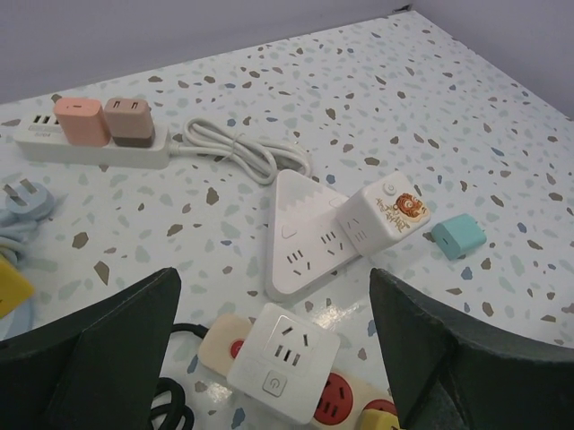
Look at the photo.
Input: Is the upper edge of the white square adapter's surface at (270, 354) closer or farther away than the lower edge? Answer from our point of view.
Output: Farther away.
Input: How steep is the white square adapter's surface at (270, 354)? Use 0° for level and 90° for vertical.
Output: 16°.
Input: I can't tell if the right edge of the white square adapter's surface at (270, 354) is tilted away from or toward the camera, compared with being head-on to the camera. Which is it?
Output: Away.
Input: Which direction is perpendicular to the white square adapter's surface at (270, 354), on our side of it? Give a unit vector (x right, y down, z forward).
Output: x=0.40, y=-0.55, z=-0.73
